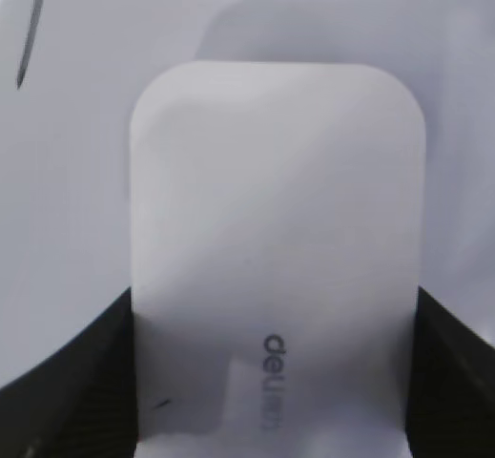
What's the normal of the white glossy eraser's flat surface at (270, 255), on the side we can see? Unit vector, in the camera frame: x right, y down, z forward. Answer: [-0.08, 0.17, -0.98]
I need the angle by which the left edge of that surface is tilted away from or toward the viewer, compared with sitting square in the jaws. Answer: 3 degrees away
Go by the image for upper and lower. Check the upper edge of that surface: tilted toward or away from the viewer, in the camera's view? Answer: Toward
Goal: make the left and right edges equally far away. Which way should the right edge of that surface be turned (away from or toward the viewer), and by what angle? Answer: Turn it 2 degrees away from the viewer
